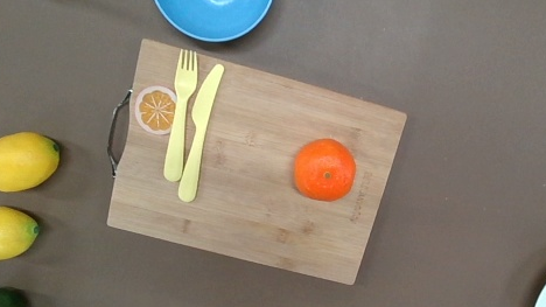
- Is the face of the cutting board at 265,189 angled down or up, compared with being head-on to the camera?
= Down.
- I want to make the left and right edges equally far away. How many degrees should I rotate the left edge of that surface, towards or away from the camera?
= Turn it 4 degrees towards the camera.
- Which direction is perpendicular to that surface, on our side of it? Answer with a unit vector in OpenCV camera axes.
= x=-0.05, y=0.16, z=-0.99
